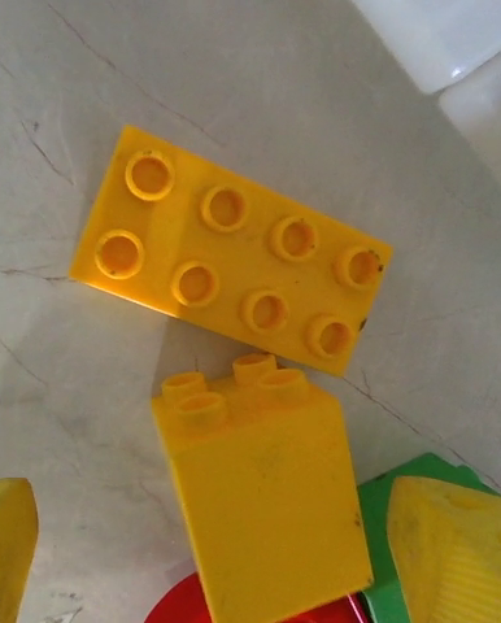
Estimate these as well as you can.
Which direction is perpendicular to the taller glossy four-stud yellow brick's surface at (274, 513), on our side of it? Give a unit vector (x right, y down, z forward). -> (0.30, 0.11, -0.95)
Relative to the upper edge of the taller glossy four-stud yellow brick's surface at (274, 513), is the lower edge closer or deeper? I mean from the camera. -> deeper
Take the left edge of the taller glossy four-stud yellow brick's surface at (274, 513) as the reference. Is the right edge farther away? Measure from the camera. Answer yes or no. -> yes
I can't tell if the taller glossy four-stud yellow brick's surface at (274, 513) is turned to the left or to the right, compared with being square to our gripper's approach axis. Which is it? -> right
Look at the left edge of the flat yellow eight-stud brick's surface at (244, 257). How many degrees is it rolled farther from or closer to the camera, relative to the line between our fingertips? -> 14° closer
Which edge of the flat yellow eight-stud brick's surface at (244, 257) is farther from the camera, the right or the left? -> right
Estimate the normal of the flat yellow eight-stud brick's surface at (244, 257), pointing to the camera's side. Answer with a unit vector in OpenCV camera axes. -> (0.32, 0.09, -0.94)
